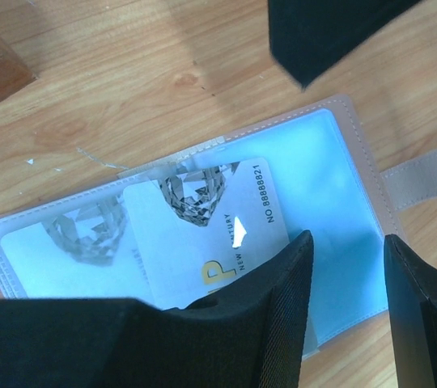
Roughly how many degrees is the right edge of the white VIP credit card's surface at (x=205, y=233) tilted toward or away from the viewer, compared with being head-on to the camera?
2° toward the viewer
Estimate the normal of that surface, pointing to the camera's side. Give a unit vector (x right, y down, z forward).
(0.00, -0.07, -1.00)
